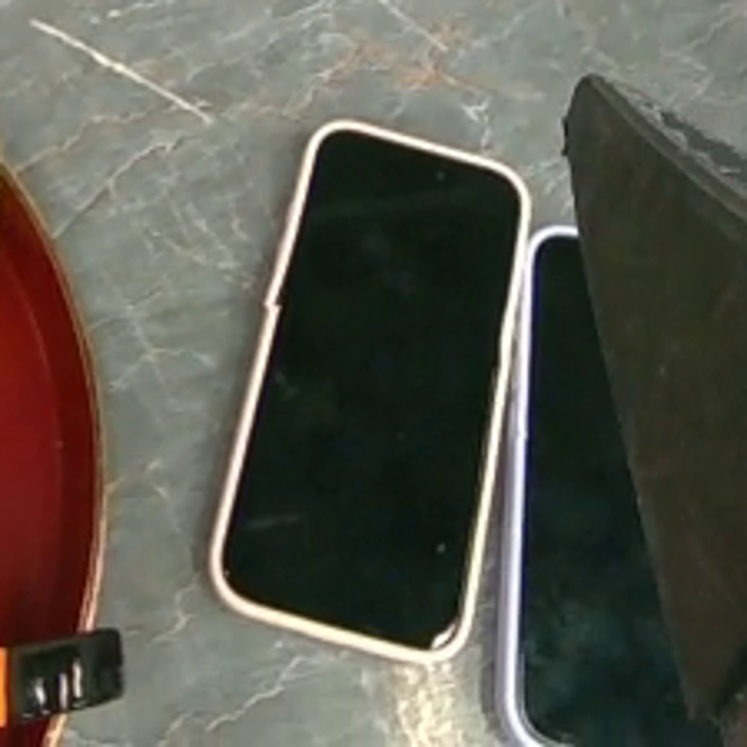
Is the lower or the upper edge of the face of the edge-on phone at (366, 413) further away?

Upper

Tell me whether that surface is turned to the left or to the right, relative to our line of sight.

Right

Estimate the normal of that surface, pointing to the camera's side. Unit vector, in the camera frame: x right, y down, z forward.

[0.24, -0.20, -0.95]

